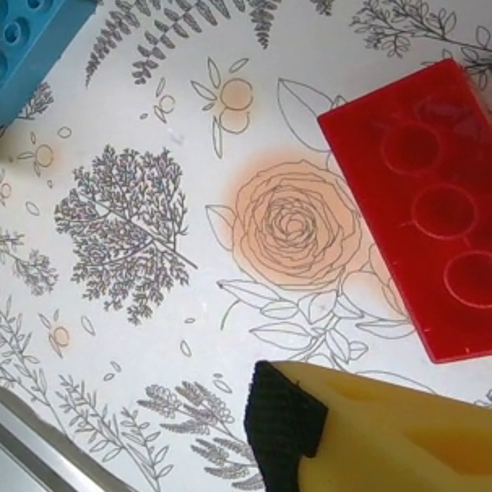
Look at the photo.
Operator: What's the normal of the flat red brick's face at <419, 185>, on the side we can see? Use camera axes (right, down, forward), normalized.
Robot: x=-0.34, y=0.11, z=-0.94
